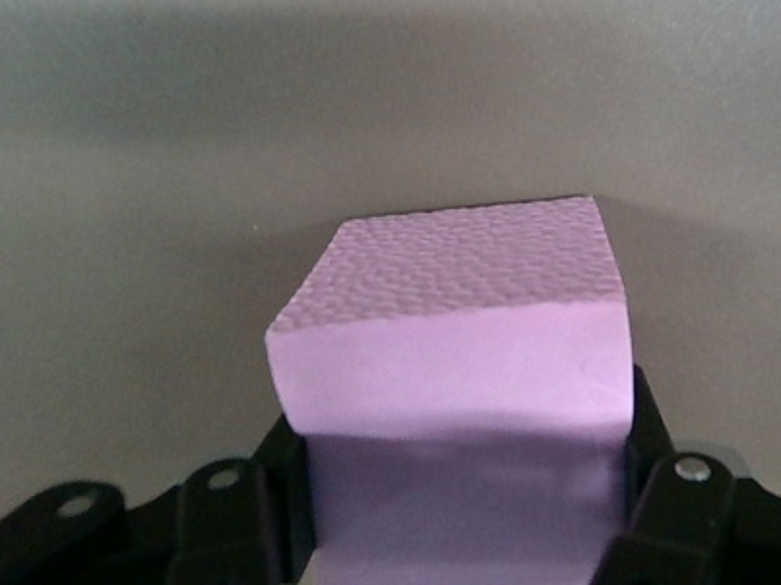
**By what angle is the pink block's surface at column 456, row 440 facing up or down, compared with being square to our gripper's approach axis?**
1 deg down.

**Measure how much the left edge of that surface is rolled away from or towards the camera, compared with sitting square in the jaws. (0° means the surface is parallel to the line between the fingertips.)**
0 deg.

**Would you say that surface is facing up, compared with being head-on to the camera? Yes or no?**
No.

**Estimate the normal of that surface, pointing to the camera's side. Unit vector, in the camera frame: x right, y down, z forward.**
(-0.17, 0.35, -0.92)

